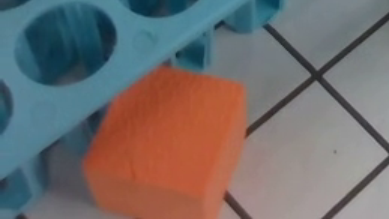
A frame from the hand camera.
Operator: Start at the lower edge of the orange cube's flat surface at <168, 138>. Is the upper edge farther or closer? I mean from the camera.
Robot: Farther.
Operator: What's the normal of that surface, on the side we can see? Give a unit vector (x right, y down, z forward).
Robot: (-0.06, -0.44, -0.89)
